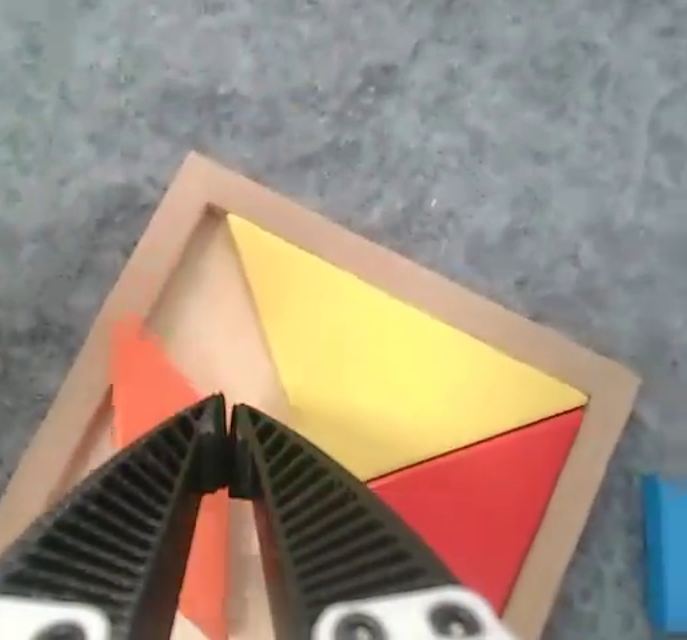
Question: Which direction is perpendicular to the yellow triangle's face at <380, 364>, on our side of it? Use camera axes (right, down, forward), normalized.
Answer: x=0.16, y=-0.18, z=-0.97

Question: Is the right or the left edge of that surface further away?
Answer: the right edge

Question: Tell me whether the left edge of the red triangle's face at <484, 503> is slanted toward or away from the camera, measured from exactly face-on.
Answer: toward the camera

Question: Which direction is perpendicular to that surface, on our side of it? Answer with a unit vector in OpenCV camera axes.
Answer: x=0.21, y=-0.11, z=-0.97

